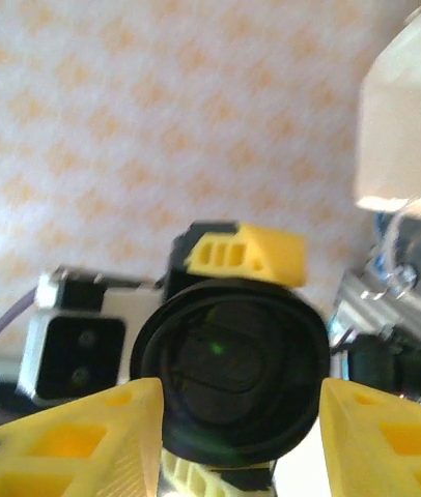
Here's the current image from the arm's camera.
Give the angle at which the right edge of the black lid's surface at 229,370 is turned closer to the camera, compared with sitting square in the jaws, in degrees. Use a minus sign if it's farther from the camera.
-6
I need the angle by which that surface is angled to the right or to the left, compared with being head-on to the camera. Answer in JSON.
{"direction": "right", "degrees": 4}
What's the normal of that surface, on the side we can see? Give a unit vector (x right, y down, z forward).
x=0.03, y=-0.06, z=-1.00
